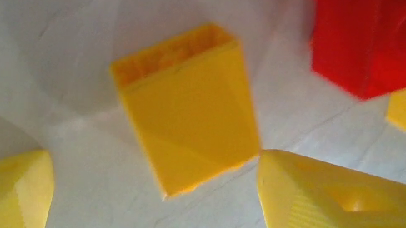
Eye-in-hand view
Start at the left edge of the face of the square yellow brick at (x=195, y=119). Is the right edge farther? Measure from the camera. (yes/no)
Yes
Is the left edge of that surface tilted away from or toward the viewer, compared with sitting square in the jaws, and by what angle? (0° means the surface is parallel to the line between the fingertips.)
14° toward
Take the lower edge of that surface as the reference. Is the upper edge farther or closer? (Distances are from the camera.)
Closer
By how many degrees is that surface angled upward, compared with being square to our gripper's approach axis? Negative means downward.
4
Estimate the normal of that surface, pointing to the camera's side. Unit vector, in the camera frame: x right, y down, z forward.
(0.38, 0.53, -0.76)
